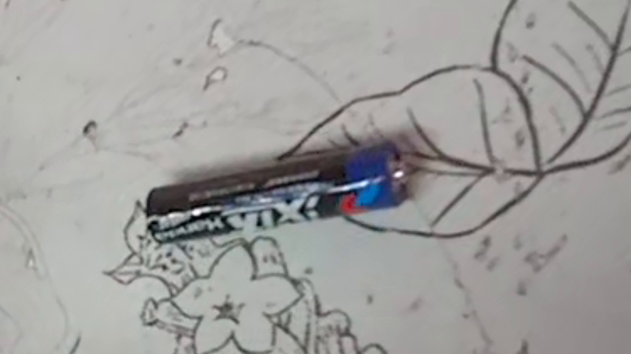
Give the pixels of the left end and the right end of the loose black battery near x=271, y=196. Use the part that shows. x=142, y=218 and x=410, y=173
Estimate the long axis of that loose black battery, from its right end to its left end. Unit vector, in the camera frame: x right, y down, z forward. (-0.93, 0.15, 0.33)
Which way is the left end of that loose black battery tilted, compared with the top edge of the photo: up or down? Down.
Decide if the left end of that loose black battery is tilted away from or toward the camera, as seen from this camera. Away from the camera.
